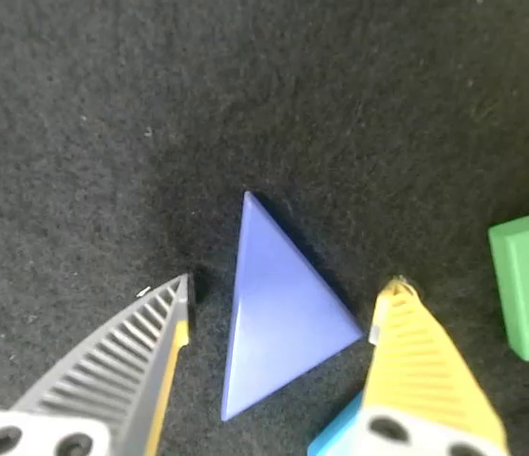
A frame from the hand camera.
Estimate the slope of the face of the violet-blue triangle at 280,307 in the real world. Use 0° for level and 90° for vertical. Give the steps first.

Normal (right, down, forward): (0.08, 0.29, -0.95)
Up: (0.03, 0.32, -0.95)
Result: 4°

